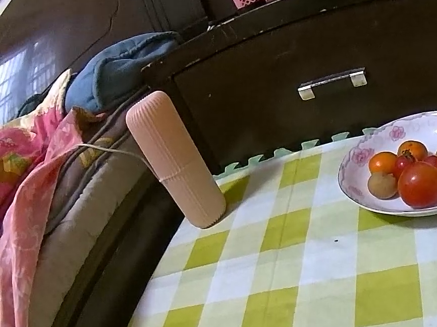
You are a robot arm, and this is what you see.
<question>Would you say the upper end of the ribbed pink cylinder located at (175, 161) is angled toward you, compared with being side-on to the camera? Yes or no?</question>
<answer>Yes.</answer>
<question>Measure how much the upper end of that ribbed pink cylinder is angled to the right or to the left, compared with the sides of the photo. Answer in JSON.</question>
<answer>{"direction": "left", "degrees": 31}</answer>
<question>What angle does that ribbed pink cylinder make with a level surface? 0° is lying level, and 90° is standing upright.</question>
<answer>86 degrees.</answer>
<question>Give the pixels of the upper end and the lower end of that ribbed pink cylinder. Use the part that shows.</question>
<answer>(140, 99) and (214, 223)</answer>
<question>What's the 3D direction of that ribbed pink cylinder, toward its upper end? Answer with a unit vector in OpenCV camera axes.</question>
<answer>x=-0.47, y=-0.80, z=-0.39</answer>
